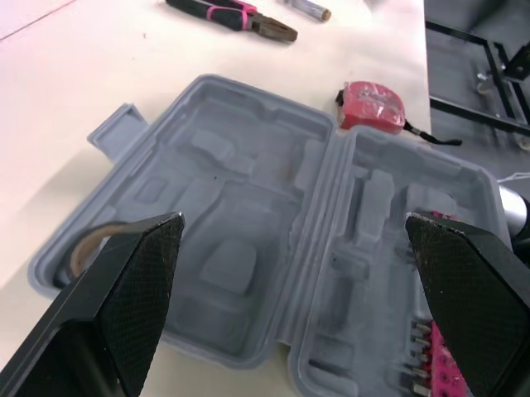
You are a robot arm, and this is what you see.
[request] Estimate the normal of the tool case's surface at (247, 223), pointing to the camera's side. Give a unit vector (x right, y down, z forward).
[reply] (0.16, -0.59, -0.79)
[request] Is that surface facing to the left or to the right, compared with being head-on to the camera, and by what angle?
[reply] Right by 8°
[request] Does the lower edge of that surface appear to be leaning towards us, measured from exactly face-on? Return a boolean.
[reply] True
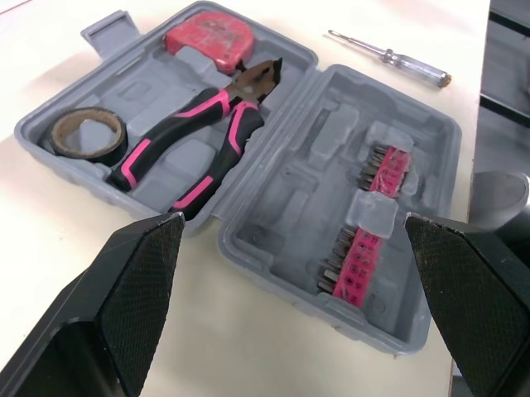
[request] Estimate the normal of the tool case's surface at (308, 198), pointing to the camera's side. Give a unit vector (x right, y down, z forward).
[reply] (0.19, -0.48, -0.86)
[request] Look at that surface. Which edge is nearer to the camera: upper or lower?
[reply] Lower
